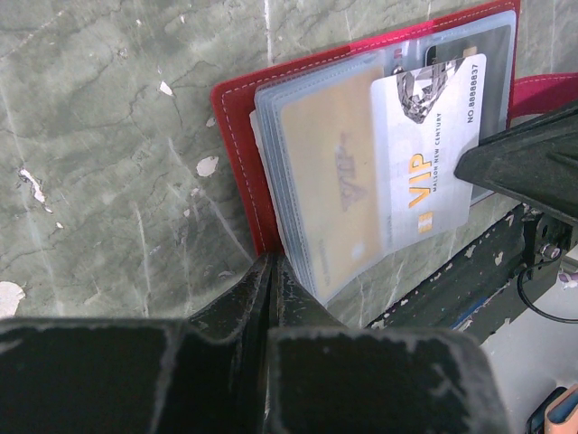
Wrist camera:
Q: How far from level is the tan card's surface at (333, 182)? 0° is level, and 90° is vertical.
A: 6°
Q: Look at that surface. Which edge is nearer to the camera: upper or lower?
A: the upper edge
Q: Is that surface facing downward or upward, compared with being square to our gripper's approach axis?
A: upward
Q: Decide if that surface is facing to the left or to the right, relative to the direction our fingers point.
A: to the right
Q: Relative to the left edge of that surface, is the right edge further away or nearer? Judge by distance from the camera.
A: further away
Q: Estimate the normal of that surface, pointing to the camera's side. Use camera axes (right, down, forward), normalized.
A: [0.57, 0.31, -0.76]
